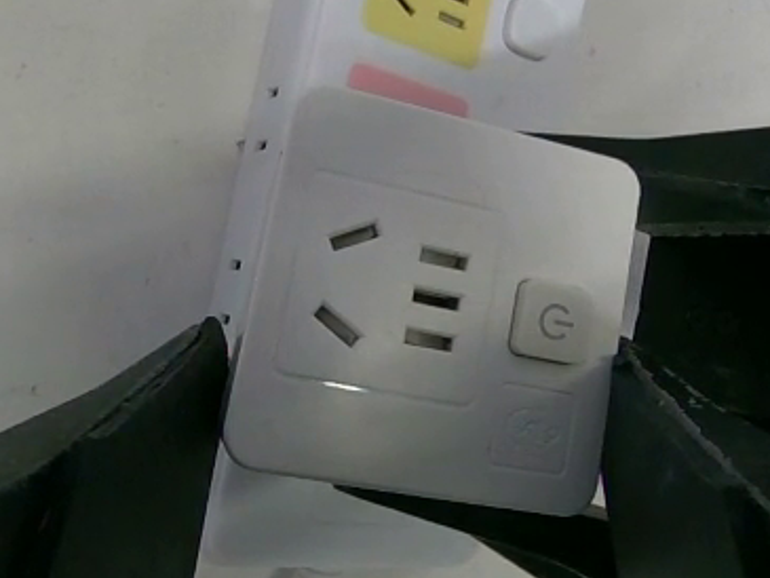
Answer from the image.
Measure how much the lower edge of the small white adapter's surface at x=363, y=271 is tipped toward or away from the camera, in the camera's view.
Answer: Toward the camera by 7 degrees
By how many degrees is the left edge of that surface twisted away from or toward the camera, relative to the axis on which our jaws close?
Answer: Toward the camera by 16 degrees
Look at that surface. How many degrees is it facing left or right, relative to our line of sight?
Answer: Right by 10 degrees
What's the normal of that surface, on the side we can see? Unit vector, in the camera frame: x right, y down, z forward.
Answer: x=0.19, y=-0.10, z=-0.98
